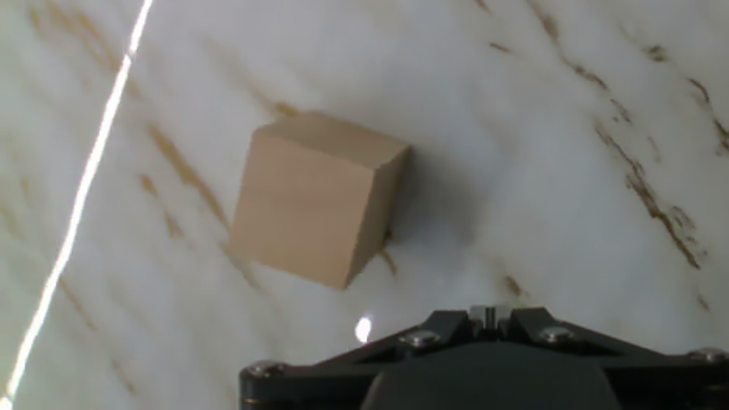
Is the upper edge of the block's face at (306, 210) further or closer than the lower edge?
closer
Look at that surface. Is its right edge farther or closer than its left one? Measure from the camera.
closer
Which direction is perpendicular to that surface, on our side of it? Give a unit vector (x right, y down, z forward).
[-0.30, 0.25, -0.92]
